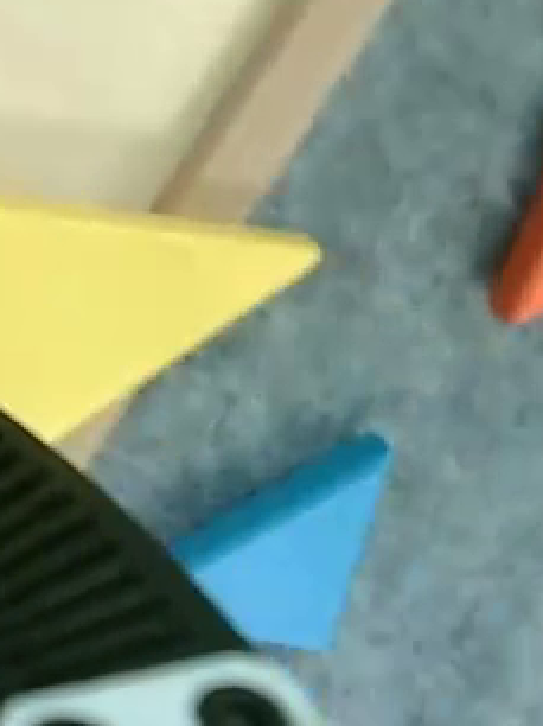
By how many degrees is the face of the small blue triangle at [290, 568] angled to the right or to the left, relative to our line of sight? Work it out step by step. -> Normal (right, down, forward): (0.30, 0.38, -0.88)
Result: To the right by 20°
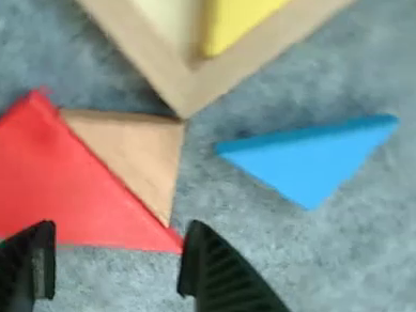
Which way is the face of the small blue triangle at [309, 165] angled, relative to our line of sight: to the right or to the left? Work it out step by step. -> Normal (right, down, forward): (0.20, 0.45, -0.87)
Result: To the right
